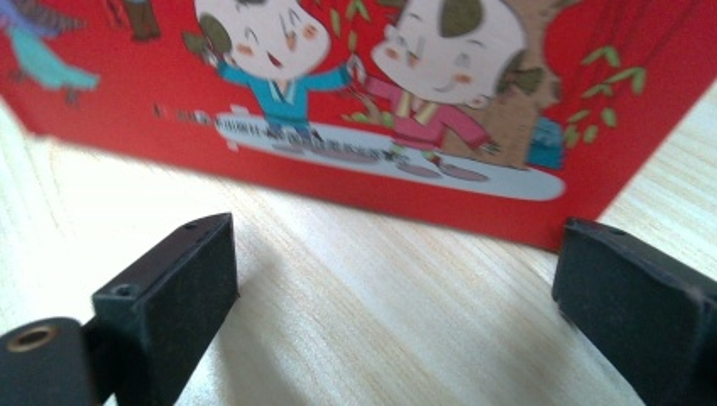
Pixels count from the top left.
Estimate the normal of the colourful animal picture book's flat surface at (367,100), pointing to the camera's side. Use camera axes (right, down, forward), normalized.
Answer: [-0.25, 0.71, -0.66]
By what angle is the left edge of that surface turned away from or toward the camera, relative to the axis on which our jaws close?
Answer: 14° away from the camera
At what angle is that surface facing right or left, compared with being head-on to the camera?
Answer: 15° left
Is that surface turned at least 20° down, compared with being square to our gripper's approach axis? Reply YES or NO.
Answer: YES
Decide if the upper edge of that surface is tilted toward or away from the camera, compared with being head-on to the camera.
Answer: toward the camera
